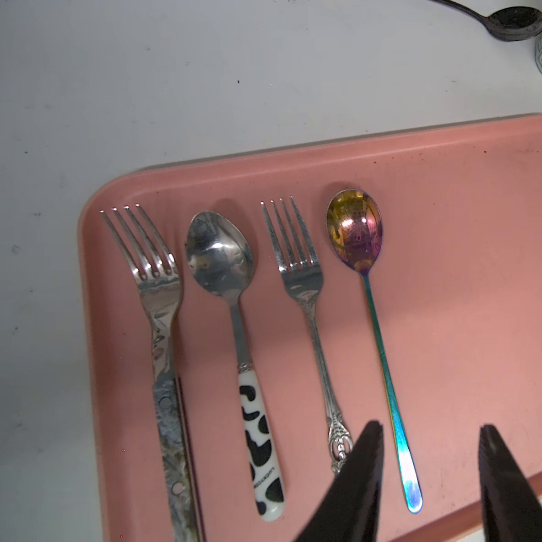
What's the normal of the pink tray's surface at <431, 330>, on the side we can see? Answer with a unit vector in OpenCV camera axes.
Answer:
(-0.27, -0.17, -0.95)
